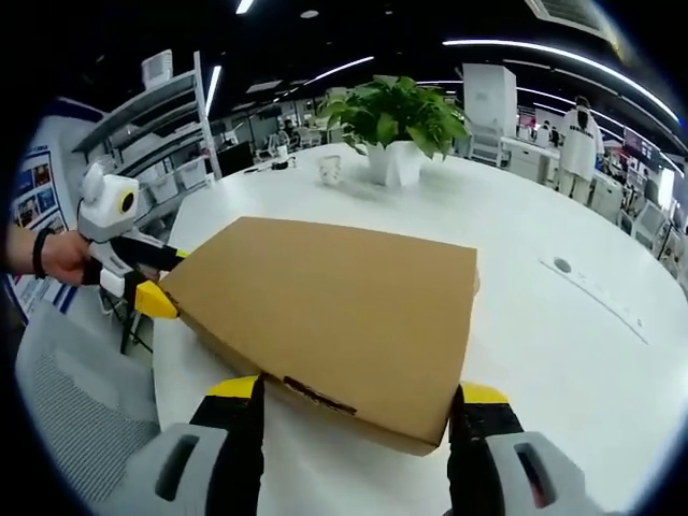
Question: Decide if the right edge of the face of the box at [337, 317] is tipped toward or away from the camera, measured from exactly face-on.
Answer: Toward the camera

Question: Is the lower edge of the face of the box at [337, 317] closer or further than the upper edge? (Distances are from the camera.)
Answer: Closer

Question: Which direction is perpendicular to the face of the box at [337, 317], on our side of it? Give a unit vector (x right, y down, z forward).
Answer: (-0.15, -0.79, -0.59)

